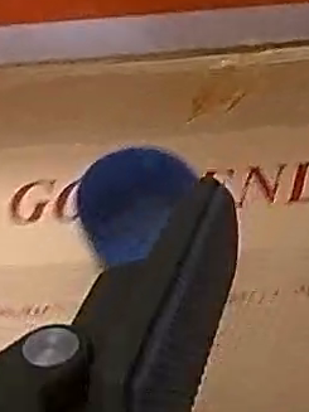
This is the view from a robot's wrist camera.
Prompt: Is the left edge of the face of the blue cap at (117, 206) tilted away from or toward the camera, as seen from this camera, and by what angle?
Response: 6 deg away.

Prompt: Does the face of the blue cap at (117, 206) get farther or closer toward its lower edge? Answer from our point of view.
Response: Closer.

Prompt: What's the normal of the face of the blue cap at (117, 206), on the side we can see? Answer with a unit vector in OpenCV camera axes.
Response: x=-0.06, y=-0.31, z=-0.95

